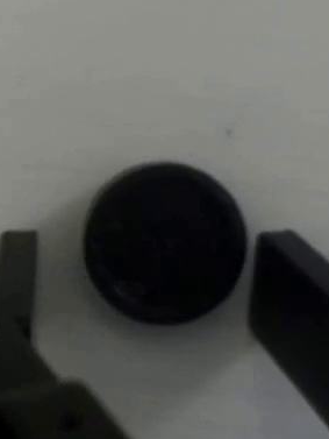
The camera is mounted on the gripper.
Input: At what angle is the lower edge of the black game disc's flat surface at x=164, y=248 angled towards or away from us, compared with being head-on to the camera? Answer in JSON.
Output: {"direction": "away", "degrees": 4}
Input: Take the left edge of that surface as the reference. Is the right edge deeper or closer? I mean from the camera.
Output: deeper
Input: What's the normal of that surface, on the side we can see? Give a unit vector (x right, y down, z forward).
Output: [0.17, 0.04, -0.99]
